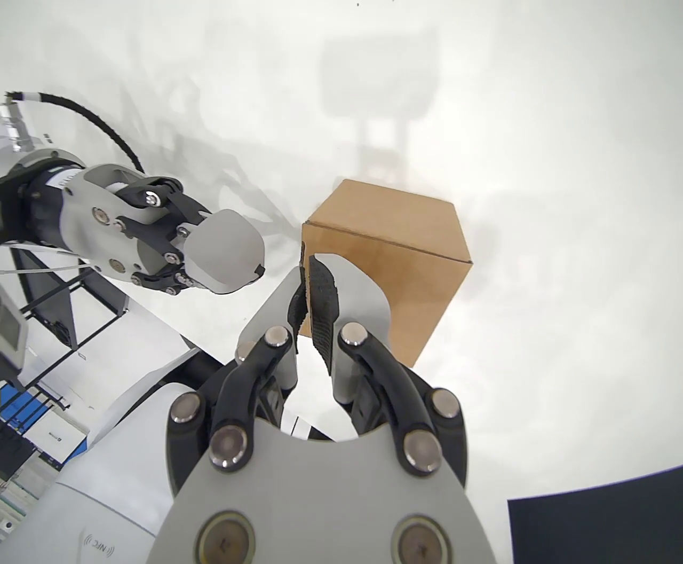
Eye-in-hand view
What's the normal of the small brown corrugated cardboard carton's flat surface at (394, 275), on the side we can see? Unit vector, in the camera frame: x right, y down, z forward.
[-0.14, 0.53, -0.84]
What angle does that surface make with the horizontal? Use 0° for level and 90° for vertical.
9°
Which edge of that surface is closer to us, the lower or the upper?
the upper edge
